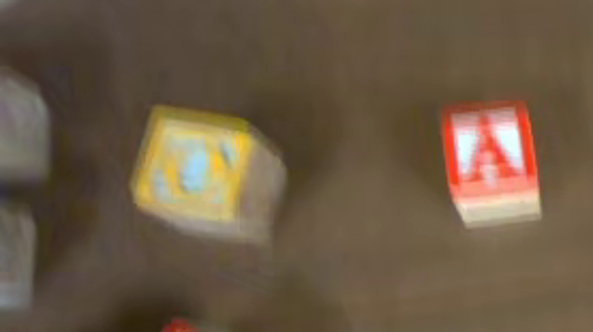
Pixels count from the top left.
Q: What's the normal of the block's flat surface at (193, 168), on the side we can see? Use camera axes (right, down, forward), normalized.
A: x=-0.31, y=-0.29, z=-0.91
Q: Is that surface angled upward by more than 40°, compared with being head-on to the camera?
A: no
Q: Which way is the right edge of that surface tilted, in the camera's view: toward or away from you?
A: toward
